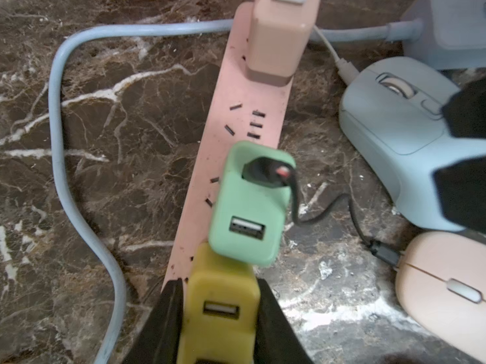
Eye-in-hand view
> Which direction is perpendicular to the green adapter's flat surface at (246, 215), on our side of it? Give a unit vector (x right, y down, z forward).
[0.08, 0.02, -1.00]
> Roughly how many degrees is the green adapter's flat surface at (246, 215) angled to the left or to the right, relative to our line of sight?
5° right
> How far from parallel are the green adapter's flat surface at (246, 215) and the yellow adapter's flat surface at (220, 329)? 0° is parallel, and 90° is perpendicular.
2°
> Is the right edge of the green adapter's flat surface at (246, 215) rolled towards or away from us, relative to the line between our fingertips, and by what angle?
3° towards
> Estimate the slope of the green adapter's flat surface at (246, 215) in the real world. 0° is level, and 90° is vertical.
4°
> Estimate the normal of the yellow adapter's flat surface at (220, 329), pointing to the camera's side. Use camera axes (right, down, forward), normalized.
[0.11, 0.03, -0.99]
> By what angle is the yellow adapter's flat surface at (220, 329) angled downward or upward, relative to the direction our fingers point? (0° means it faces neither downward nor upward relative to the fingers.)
29° up
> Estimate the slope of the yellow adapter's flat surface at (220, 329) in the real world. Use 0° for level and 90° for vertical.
5°
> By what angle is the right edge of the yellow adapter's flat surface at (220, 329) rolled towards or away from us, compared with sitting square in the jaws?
1° towards
